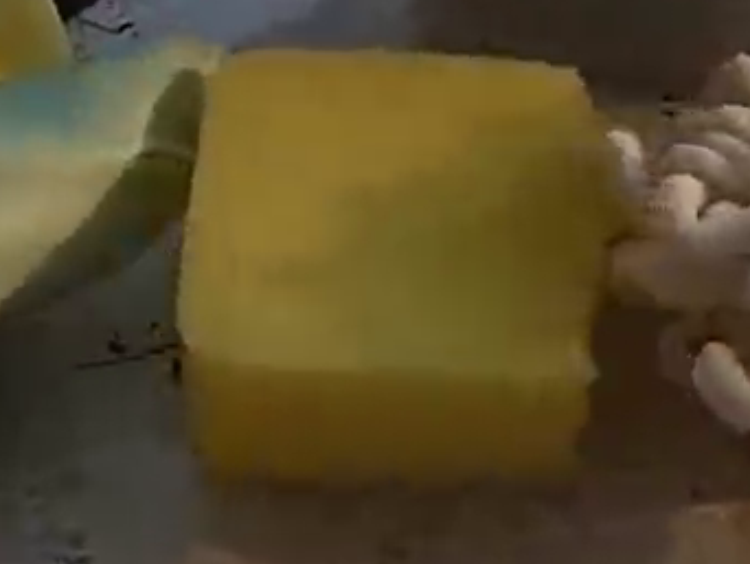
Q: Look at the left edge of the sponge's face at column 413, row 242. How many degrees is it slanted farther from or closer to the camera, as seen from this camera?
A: farther by 1°
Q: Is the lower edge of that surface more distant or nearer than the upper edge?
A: nearer
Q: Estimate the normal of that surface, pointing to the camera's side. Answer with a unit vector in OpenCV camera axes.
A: x=-0.03, y=-0.65, z=-0.76
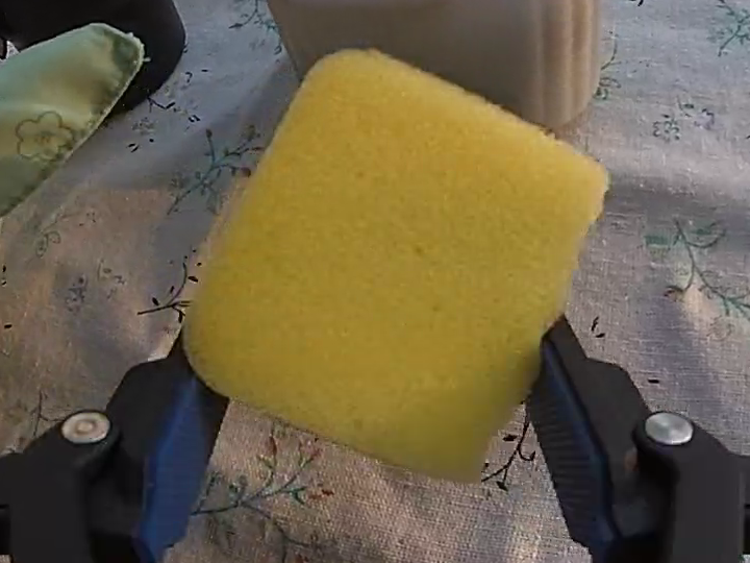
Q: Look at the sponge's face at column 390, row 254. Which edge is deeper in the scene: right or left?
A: right
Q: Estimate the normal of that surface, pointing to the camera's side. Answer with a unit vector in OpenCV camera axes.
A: x=0.12, y=-0.06, z=-0.99
